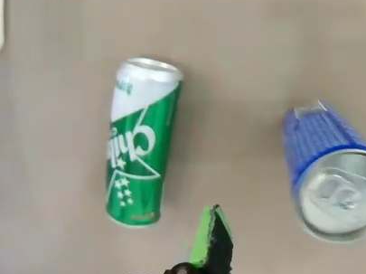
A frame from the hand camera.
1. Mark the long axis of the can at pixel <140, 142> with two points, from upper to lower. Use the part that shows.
<153, 59> and <133, 227>
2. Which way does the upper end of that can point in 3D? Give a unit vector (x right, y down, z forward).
(0.16, -0.94, -0.30)
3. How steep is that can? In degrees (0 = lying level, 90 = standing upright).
3°
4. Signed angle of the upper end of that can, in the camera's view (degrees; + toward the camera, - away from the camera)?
21
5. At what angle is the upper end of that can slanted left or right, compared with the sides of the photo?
7° right
